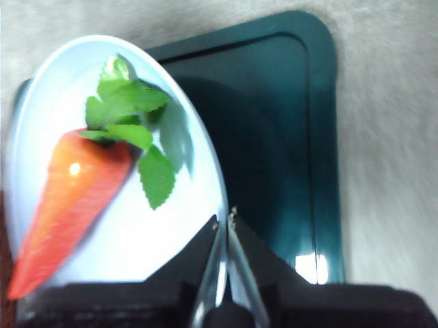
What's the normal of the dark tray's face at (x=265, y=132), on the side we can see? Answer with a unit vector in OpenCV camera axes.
x=-0.47, y=0.01, z=-0.88
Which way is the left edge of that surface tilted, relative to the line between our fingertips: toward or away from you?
Away from me.
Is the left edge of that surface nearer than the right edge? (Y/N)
N
